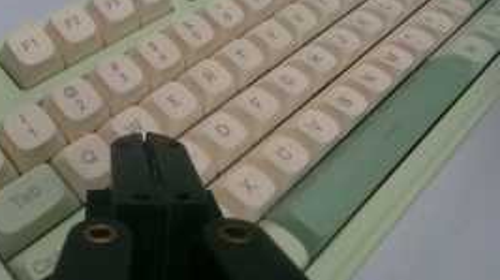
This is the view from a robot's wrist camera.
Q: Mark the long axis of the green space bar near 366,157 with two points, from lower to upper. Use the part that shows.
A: 288,238 and 459,59
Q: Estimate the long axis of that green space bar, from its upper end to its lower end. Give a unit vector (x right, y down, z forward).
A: [-0.58, 0.51, -0.64]
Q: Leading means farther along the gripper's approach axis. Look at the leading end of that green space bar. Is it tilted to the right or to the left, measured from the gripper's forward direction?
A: right
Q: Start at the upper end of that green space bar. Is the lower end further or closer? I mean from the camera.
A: closer
